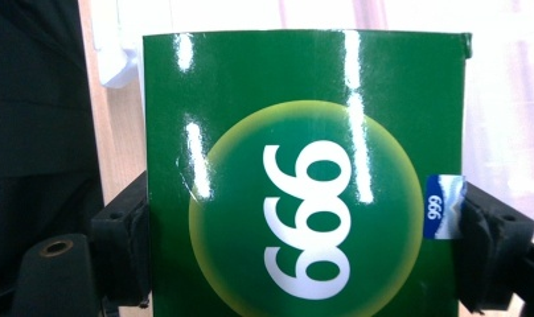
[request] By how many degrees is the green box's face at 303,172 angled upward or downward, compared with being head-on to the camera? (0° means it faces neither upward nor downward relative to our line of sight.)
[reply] downward by 8 deg
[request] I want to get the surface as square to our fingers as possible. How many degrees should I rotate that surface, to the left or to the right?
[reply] 0 deg
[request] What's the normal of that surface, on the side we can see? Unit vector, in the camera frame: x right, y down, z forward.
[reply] (0.00, 0.09, -1.00)
